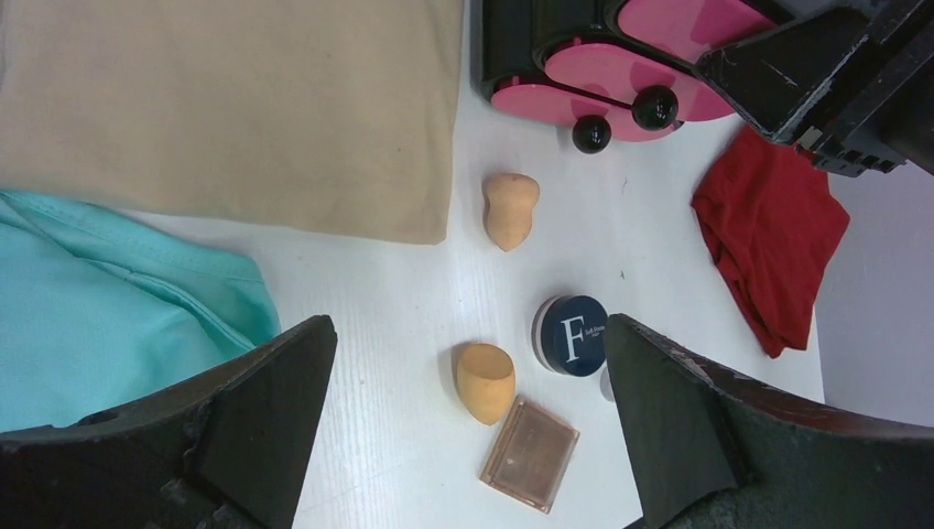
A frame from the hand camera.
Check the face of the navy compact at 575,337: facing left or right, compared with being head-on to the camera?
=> right
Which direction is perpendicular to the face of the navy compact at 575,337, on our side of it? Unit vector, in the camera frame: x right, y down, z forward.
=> x=0.50, y=-0.07, z=-0.86
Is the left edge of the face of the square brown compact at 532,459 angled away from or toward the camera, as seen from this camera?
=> toward
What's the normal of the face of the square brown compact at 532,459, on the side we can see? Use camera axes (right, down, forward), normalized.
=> x=0.50, y=-0.05, z=-0.87
